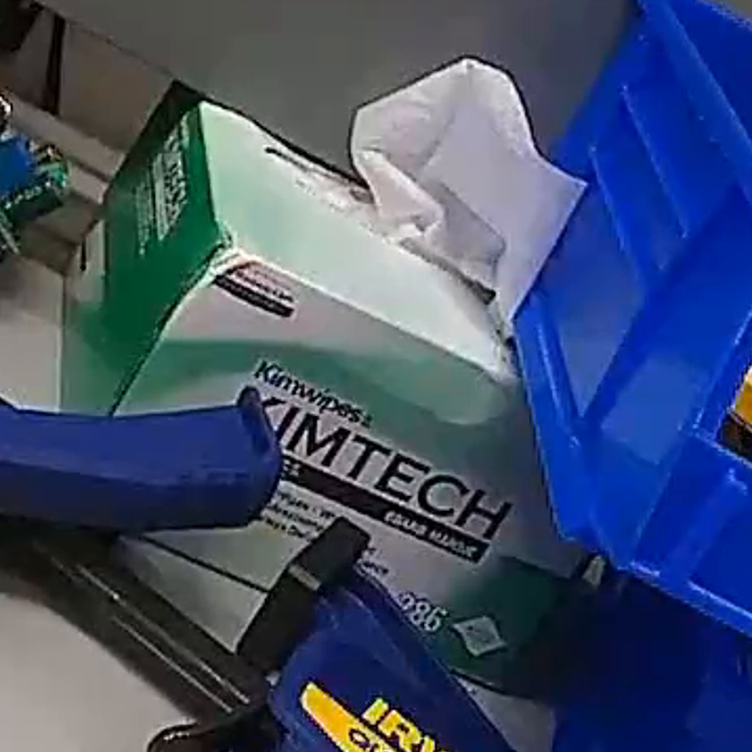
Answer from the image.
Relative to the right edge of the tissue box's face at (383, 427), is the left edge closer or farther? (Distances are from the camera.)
closer
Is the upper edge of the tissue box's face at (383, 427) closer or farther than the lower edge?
closer
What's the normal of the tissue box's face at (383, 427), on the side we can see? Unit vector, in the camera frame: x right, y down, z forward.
(0.16, 0.41, -0.90)
